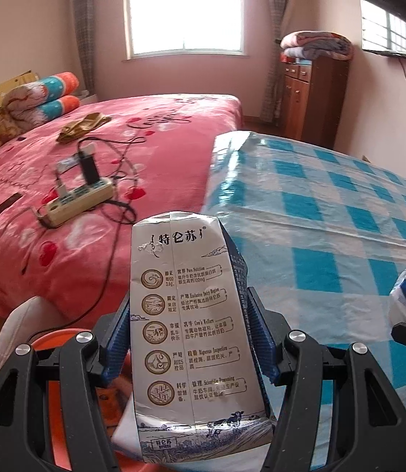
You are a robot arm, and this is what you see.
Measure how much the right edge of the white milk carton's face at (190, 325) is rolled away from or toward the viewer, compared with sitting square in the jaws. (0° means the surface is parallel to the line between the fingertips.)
6 deg toward.
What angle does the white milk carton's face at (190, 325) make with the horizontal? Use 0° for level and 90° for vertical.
8 deg.
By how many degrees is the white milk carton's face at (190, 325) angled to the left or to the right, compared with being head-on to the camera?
5 deg left.
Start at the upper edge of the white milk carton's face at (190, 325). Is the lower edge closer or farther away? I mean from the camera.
Closer.
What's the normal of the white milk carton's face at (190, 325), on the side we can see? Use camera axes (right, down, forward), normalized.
[-0.05, -0.62, -0.78]
